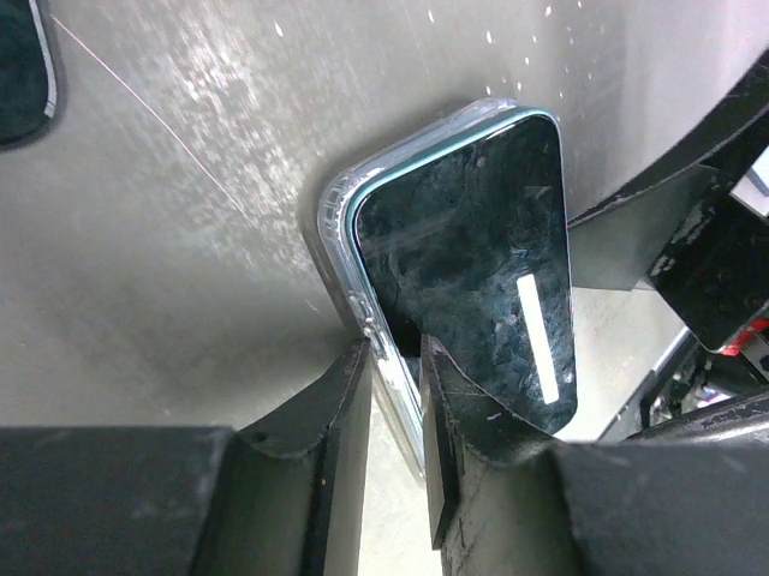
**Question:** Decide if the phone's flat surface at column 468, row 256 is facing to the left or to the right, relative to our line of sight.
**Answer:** To the right.

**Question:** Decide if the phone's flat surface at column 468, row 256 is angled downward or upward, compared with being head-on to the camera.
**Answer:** Downward.

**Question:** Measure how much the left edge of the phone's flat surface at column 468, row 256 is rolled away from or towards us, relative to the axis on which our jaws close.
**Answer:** Towards us by 29 degrees.

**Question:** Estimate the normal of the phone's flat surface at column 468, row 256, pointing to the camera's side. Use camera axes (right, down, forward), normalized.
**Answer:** x=0.47, y=0.38, z=-0.80

